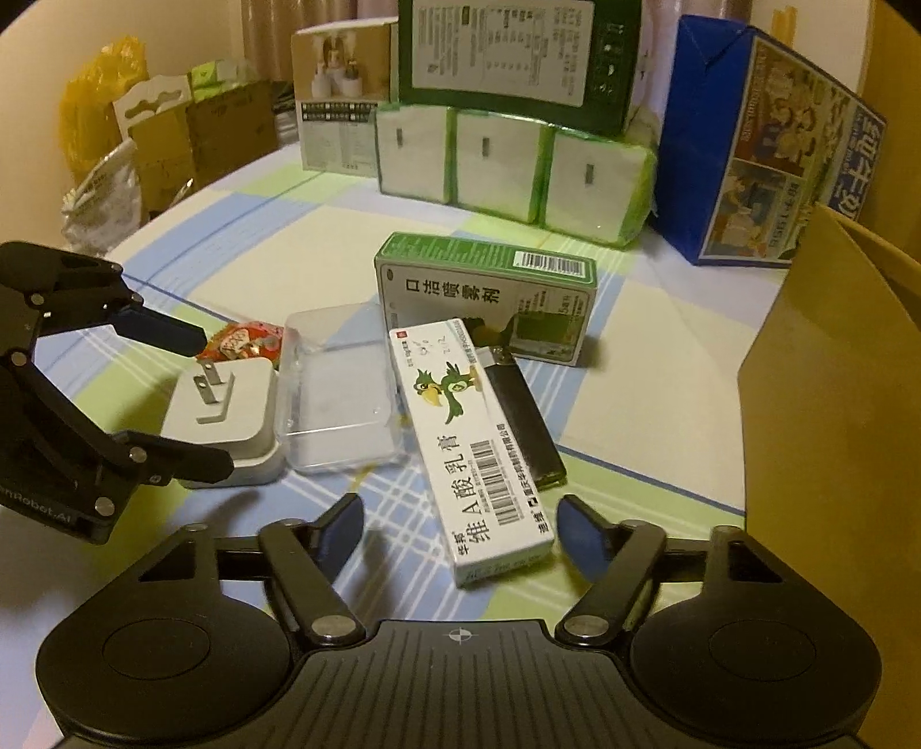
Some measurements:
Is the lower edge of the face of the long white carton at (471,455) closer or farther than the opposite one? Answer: Closer.
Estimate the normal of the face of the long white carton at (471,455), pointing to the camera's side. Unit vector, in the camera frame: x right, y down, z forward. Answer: [0.03, -0.69, -0.73]
